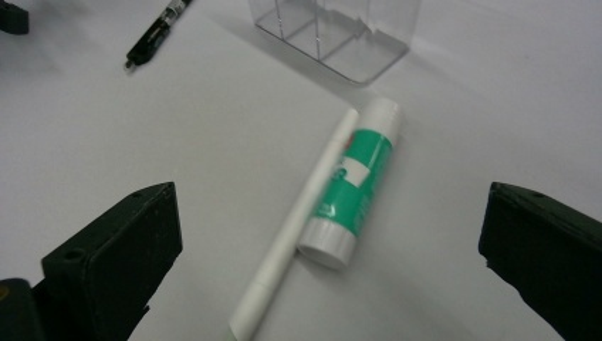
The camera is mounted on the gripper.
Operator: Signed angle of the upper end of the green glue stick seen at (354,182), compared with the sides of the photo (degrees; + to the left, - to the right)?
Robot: -24
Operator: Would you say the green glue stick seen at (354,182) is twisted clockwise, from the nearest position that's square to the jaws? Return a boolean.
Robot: true
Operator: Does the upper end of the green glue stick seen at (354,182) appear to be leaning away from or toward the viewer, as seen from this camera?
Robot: away from the viewer
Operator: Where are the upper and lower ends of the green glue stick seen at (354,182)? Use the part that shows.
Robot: (390,100) and (317,262)
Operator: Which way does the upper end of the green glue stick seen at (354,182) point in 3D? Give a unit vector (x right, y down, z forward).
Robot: (0.44, -0.79, 0.43)
